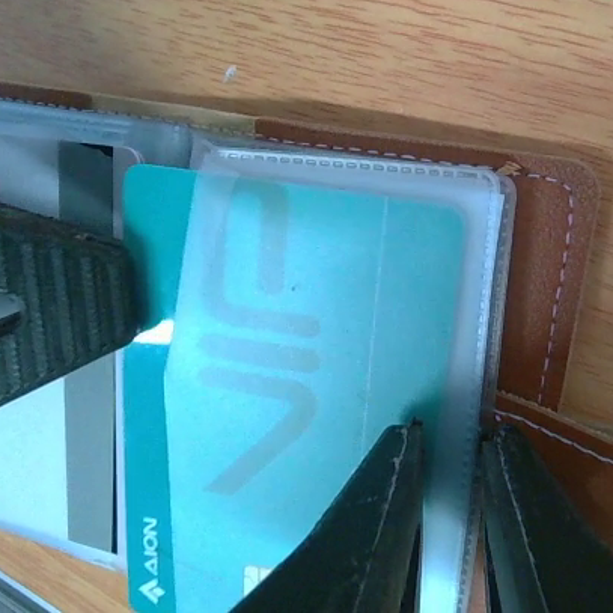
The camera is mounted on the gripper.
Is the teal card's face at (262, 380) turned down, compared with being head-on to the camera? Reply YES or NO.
YES
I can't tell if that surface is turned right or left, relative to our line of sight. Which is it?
left
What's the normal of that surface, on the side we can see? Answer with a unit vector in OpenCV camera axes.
(-0.43, 0.28, -0.86)
